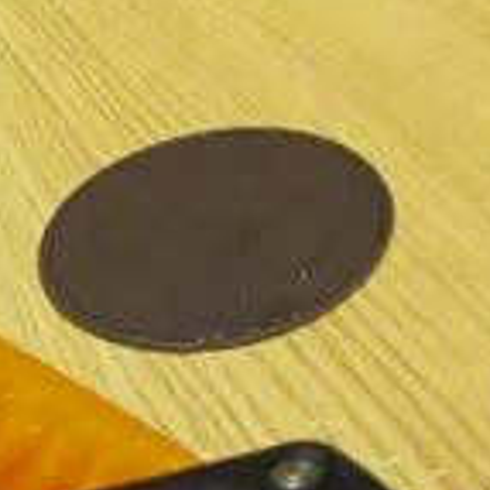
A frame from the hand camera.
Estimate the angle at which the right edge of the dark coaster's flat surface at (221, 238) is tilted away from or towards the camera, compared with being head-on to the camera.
6° towards the camera
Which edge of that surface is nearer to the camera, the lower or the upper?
the lower edge
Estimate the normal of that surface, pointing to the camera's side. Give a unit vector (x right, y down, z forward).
x=-0.06, y=-0.70, z=-0.71
